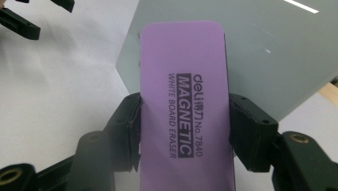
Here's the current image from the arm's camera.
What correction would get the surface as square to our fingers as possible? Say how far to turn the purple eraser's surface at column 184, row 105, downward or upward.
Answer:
Turn it 26 degrees downward.
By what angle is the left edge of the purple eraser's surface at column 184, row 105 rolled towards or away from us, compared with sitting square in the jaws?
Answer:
4 degrees away from us.
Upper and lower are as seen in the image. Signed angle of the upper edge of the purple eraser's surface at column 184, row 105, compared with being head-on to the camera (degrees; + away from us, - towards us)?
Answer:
5
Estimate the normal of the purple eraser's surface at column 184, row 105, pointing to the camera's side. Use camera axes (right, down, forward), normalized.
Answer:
[-0.07, -0.14, -0.99]
